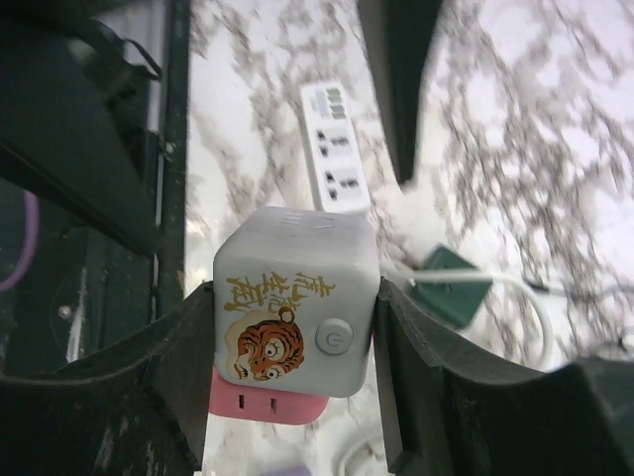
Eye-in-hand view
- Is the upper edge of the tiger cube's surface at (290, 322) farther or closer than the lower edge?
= Closer.
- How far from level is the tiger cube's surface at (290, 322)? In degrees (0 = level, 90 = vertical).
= 38°.
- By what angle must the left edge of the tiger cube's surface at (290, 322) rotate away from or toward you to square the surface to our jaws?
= Turn it 3° toward me.
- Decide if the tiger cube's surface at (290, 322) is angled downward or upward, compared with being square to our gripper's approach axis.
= Up.
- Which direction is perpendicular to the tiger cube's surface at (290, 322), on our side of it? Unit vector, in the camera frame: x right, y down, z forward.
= (-0.06, 0.30, -0.95)
